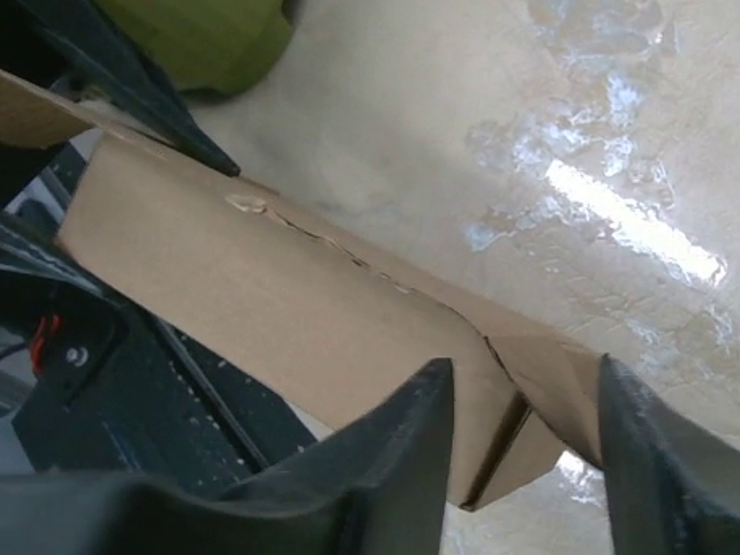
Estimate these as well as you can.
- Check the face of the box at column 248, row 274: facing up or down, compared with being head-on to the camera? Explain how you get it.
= Normal (right, down, forward): x=-0.53, y=-0.16, z=-0.83
Result: up
